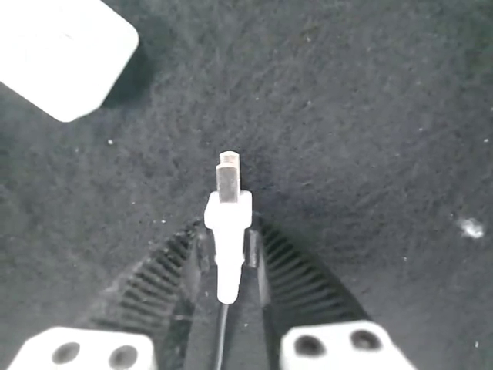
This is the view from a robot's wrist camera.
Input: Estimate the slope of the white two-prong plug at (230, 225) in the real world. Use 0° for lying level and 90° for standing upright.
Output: 3°
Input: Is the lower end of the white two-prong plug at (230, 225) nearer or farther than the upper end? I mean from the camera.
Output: Farther
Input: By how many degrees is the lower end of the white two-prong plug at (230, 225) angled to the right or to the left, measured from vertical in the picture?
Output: 1° left
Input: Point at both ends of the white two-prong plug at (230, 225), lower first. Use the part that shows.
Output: (228, 304) and (231, 151)
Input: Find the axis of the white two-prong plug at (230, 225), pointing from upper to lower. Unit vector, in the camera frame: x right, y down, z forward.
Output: (-0.03, 0.89, 0.45)
